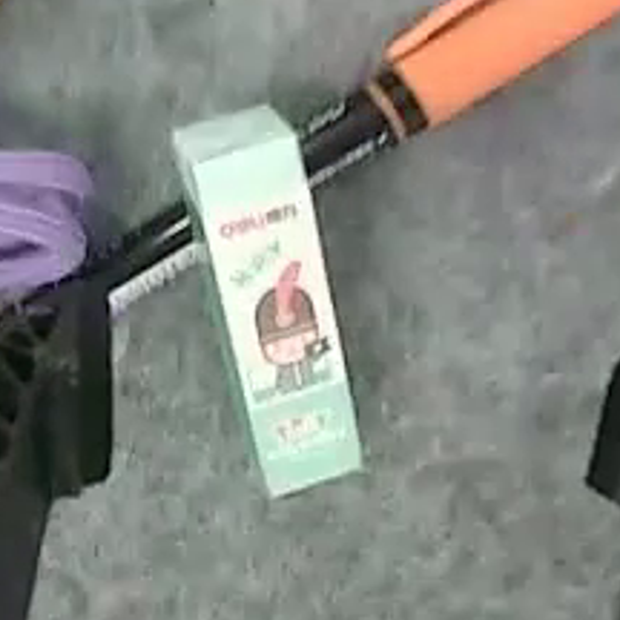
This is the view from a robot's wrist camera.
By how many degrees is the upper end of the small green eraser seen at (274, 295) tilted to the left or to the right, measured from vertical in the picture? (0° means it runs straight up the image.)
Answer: 13 degrees left
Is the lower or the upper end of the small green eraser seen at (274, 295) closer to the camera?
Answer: upper
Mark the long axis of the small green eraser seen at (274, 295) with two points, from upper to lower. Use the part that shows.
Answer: (232, 113) and (317, 487)
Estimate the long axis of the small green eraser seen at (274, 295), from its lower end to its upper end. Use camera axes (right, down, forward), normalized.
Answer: (-0.20, -0.89, -0.40)
